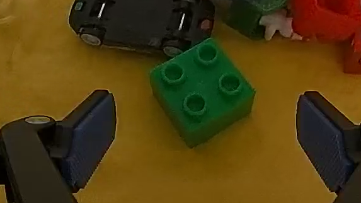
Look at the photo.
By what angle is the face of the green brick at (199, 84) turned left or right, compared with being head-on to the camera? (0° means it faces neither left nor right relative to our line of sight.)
1° left
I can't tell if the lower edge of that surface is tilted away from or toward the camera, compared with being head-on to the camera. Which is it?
toward
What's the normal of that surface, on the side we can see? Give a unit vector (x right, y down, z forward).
(-0.04, -0.37, -0.93)
